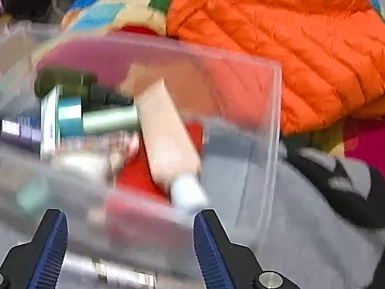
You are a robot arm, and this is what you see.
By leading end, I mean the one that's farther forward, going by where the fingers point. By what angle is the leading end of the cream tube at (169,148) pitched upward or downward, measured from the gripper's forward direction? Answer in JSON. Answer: {"direction": "up", "degrees": 30}
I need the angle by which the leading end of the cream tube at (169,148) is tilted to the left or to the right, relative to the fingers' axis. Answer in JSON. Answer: {"direction": "left", "degrees": 8}
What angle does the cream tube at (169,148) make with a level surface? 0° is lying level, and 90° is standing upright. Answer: 1°
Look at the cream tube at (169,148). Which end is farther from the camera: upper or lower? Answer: upper
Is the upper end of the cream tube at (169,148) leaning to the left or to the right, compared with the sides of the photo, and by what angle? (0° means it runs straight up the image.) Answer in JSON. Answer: {"direction": "left", "degrees": 17}
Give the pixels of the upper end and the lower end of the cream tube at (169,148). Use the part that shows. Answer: (149,83) and (188,214)
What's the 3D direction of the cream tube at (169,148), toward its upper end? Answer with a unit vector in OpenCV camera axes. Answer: (-0.27, -0.71, 0.66)
